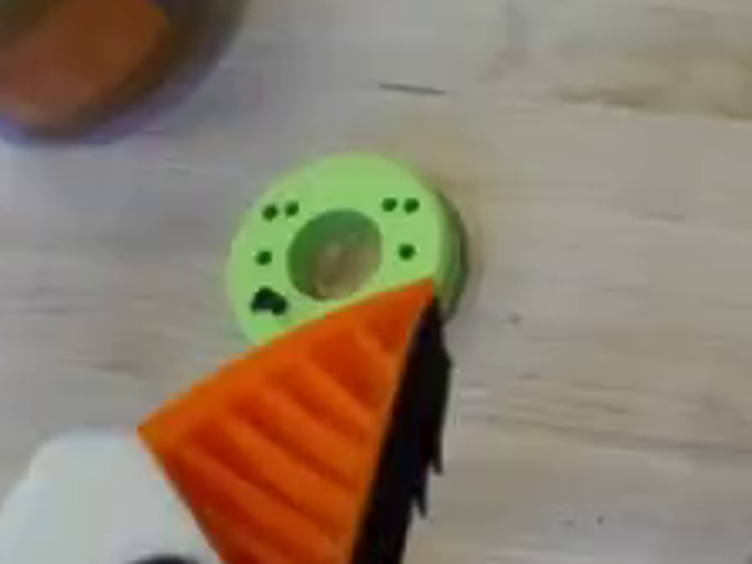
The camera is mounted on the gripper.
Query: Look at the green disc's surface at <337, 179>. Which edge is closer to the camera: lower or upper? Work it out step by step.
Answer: Normal (right, down, forward): x=-0.37, y=-0.34, z=-0.86
Result: lower
